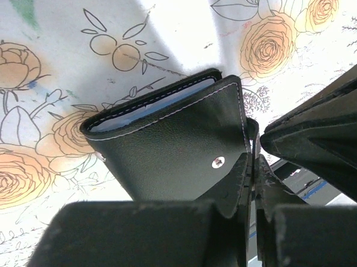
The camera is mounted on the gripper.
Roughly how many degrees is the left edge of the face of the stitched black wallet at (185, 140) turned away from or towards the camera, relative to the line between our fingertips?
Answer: 36 degrees towards
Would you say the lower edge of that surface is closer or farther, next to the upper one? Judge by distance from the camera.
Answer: Farther
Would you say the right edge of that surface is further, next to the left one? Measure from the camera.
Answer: Yes
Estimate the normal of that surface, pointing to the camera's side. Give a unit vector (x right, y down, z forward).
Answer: x=0.38, y=0.52, z=-0.77
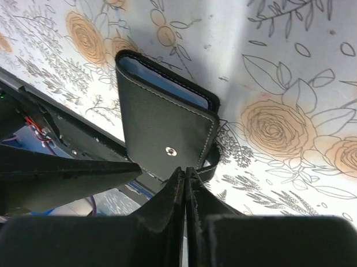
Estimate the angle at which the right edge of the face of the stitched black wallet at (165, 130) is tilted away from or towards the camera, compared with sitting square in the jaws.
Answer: 28 degrees towards
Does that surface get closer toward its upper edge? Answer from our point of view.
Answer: Yes
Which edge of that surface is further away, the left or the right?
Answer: Left
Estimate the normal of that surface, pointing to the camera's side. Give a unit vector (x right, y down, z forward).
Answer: x=-0.50, y=0.65, z=-0.58
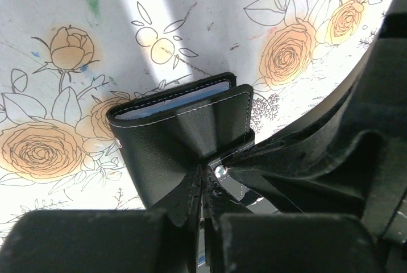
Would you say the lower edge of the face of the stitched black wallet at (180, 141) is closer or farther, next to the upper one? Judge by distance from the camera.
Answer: Farther
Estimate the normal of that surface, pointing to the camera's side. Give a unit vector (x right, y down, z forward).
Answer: x=0.37, y=0.58, z=-0.72
